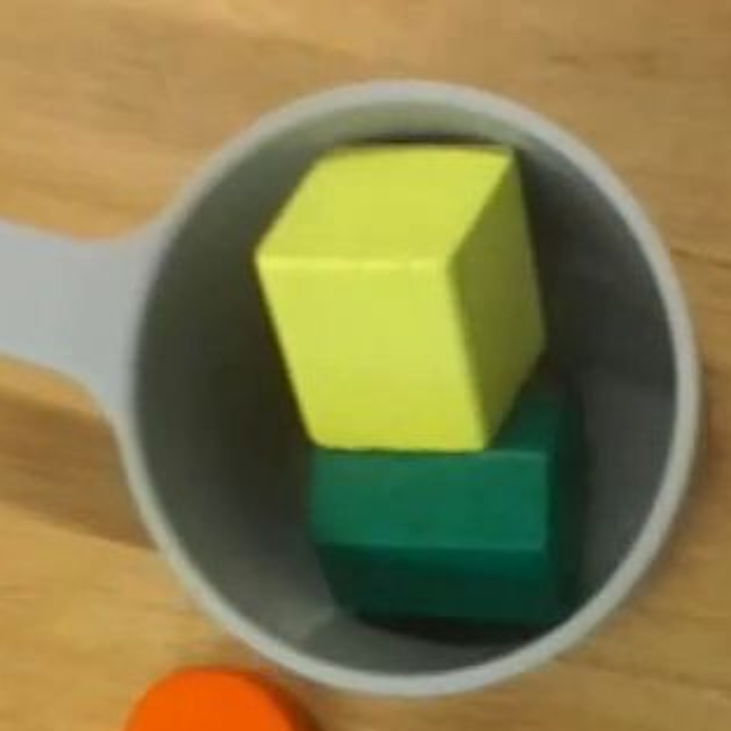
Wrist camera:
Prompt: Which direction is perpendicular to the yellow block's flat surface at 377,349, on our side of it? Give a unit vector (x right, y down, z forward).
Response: x=-0.22, y=0.64, z=-0.73

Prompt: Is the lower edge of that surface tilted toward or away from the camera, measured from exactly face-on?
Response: away

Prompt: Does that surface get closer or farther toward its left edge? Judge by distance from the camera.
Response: farther

